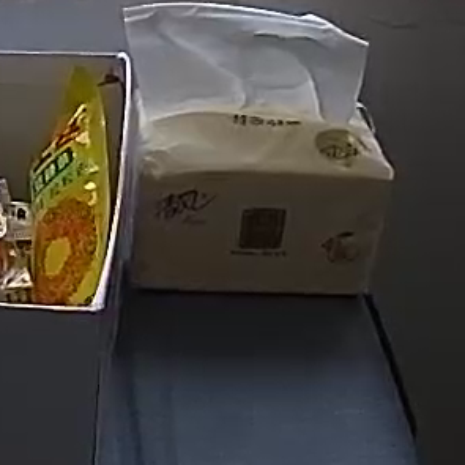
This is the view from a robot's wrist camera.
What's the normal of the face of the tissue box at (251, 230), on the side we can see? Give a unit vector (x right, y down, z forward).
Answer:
[0.11, 0.54, -0.83]
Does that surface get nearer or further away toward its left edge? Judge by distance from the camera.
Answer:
Nearer
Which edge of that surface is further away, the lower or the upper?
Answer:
Lower
